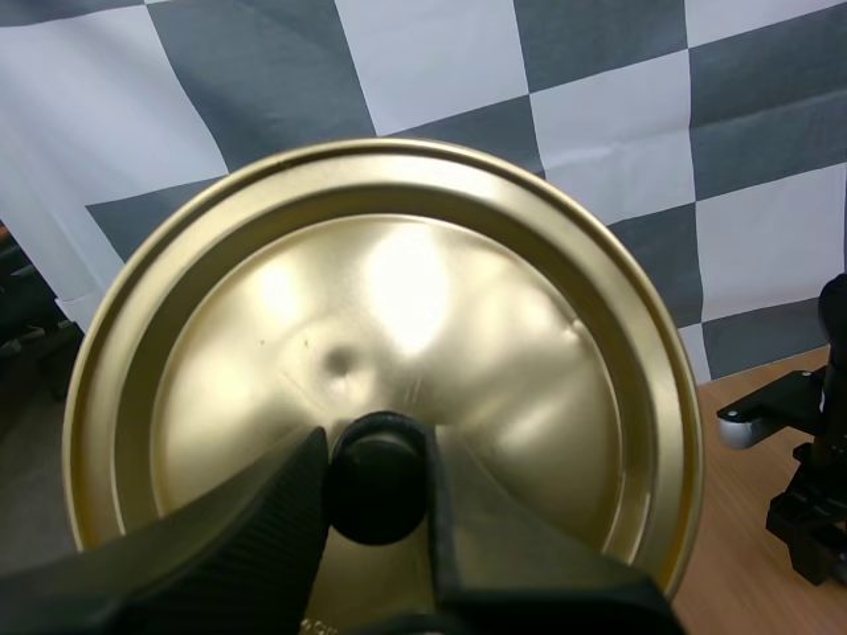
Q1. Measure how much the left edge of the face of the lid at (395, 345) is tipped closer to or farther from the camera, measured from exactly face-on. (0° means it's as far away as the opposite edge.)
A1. 6 degrees farther from the camera.

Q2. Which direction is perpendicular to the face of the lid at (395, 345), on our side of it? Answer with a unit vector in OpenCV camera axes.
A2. [-0.06, -0.04, -1.00]

